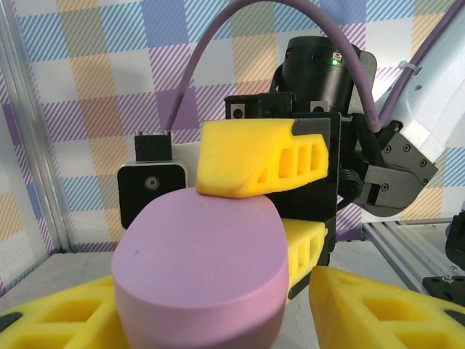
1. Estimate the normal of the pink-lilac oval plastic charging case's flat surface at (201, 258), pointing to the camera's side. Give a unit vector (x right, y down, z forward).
(0.03, -0.91, -0.41)
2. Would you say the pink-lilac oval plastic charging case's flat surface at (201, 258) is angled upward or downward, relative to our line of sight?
Upward.
